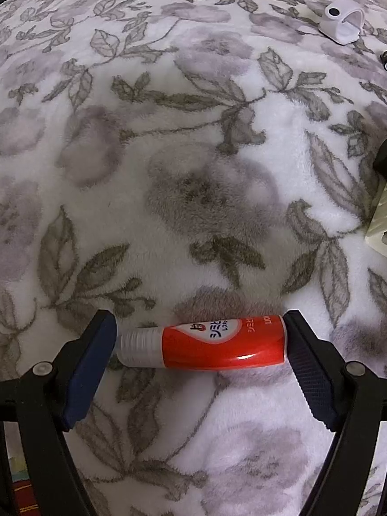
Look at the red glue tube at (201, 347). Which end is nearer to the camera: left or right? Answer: the right end
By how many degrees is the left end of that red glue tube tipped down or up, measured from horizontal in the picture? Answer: down by 4 degrees
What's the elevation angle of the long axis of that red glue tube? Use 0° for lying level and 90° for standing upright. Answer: 10 degrees
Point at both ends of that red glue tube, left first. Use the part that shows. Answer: (116, 350) and (286, 337)
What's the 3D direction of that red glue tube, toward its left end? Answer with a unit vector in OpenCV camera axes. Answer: x=-0.98, y=0.13, z=0.17
